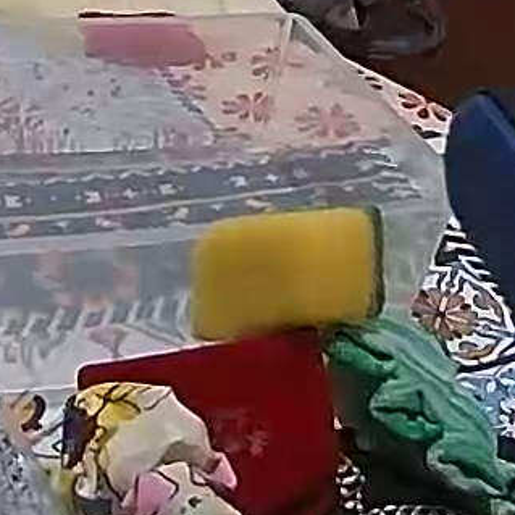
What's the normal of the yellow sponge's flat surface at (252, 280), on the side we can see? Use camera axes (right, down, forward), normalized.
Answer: (-0.65, 0.12, -0.75)
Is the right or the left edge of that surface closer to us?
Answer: the right edge
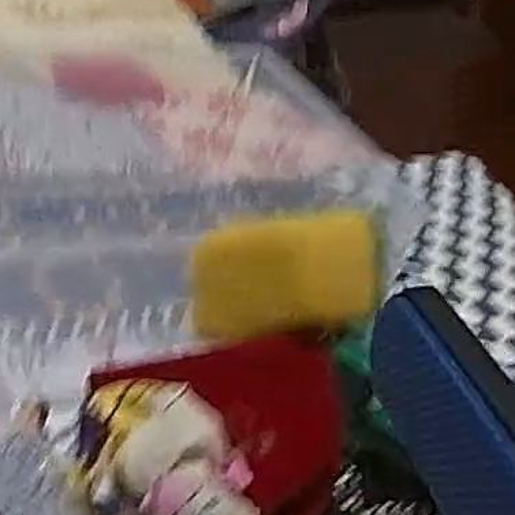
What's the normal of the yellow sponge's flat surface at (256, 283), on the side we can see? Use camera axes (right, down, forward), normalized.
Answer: (-0.58, 0.10, -0.81)
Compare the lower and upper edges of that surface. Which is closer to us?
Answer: the upper edge
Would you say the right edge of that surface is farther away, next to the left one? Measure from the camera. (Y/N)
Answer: N
